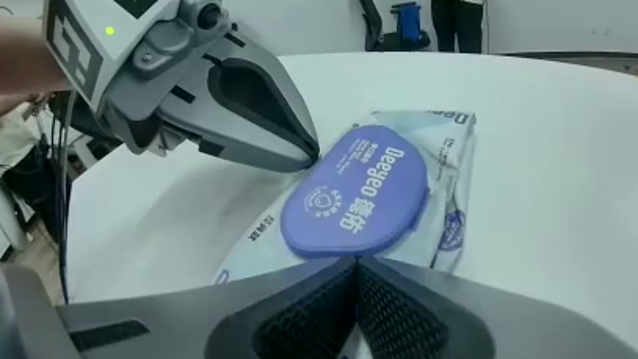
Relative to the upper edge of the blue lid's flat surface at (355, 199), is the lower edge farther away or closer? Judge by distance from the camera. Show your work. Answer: Normal (right, down, forward): [-0.27, -0.63, -0.73]
Result: closer
